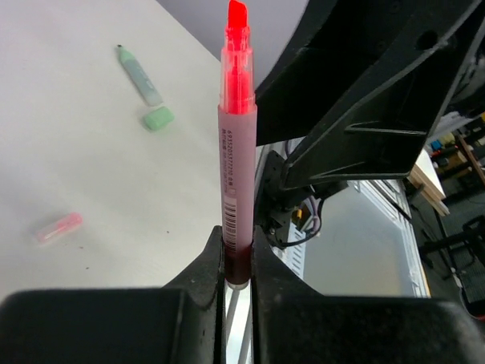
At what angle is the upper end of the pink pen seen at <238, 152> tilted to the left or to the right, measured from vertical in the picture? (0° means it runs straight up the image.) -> 0°
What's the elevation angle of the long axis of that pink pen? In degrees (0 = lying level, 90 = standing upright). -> 48°
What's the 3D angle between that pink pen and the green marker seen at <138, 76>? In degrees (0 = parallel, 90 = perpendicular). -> 50°
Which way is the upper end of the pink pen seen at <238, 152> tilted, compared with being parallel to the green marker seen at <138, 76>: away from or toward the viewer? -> Toward
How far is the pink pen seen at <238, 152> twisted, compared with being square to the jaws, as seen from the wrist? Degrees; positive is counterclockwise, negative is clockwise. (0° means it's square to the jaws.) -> -1
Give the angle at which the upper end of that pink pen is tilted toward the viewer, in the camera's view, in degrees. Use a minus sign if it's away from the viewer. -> 38
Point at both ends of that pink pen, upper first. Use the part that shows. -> <238, 0> and <238, 289>
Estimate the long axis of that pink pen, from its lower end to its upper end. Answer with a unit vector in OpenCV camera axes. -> (0.01, -0.80, -0.59)
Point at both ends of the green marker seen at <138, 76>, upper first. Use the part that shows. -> <117, 45> and <158, 105>
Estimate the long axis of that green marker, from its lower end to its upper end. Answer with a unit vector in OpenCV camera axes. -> (-0.56, -0.83, 0.03)
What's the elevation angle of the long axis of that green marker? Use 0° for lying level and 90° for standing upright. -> 1°
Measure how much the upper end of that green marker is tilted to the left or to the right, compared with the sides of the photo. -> Left by 34°
